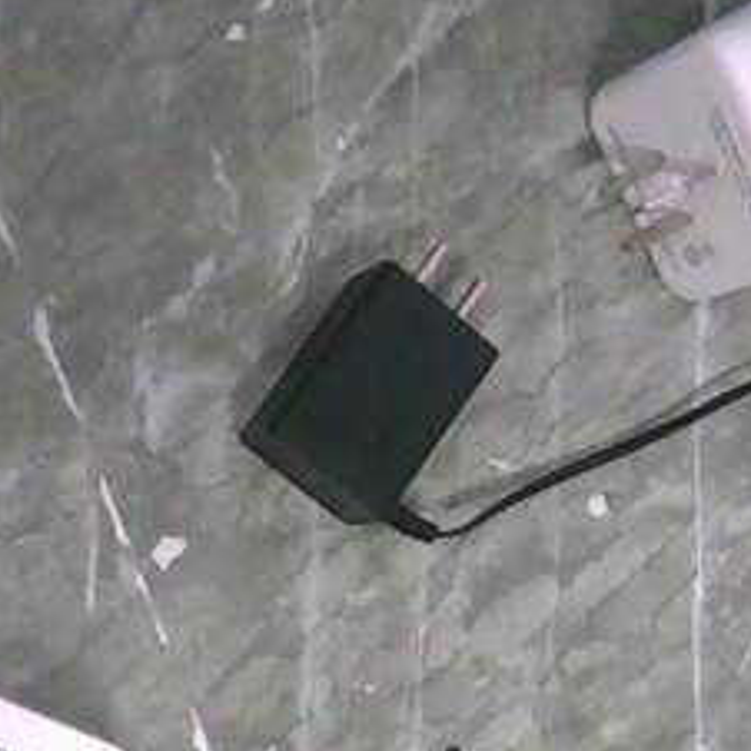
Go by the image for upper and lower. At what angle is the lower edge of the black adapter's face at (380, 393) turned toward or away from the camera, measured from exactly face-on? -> Toward the camera by 5°.
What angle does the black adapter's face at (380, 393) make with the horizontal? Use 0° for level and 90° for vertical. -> 1°.
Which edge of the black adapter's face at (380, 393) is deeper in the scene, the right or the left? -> The right edge.
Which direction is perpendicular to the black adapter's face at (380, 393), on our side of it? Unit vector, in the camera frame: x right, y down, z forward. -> [0.39, -0.09, -0.92]
